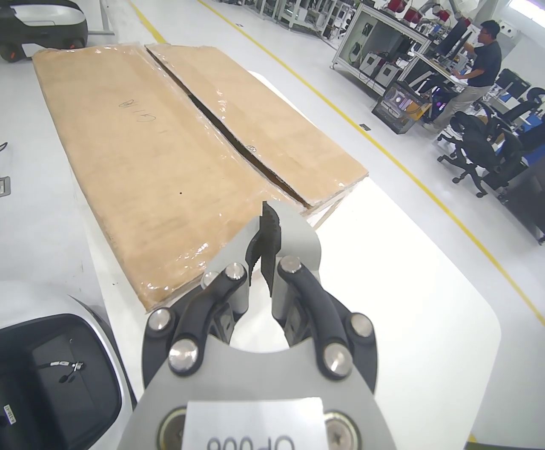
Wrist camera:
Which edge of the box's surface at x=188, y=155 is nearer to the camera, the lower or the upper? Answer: the lower edge
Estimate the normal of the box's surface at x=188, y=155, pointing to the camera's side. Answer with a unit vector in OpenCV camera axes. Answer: x=0.26, y=-0.48, z=-0.84
